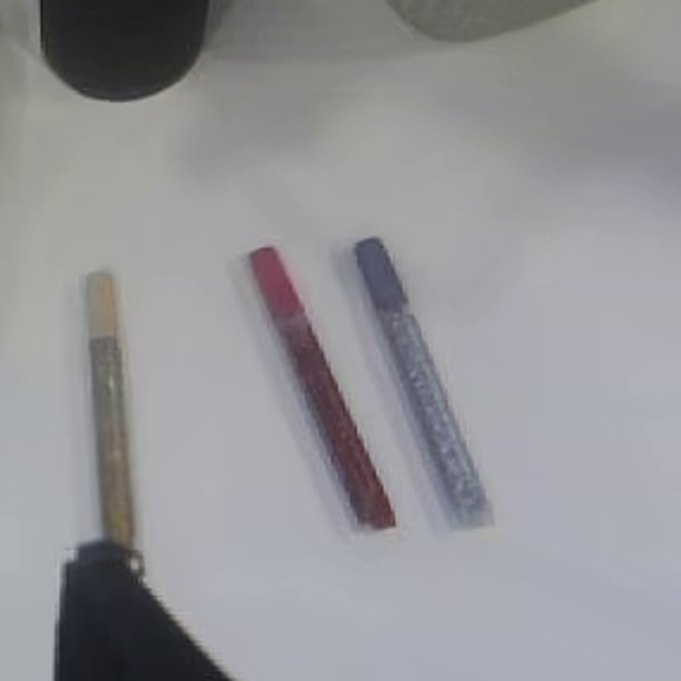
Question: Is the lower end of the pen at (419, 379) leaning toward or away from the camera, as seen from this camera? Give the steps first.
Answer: Ends: lower (474, 526); upper (367, 239)
Axis, upper to lower (right, down, forward): [0.30, 0.92, -0.27]
Result: Toward.

